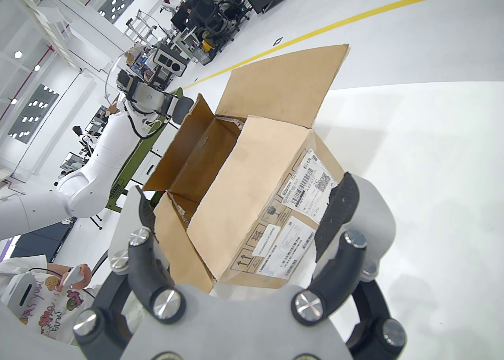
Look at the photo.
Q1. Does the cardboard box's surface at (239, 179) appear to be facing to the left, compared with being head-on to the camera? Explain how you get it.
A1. Normal (right, down, forward): x=-0.62, y=-0.36, z=-0.70
Result: Yes

